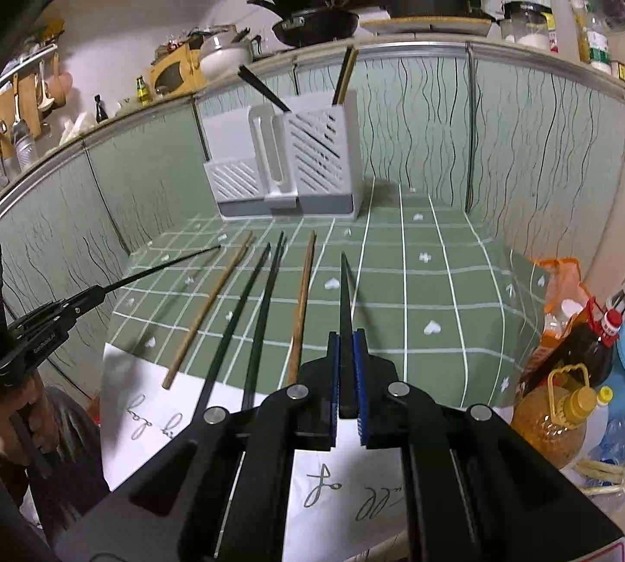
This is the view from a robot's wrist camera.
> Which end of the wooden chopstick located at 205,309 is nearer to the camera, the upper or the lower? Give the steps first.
Ends: upper 254,232; lower 164,388
Axis, lower to upper (right, down, forward): x=0.22, y=-0.68, z=0.70
Result: the lower end
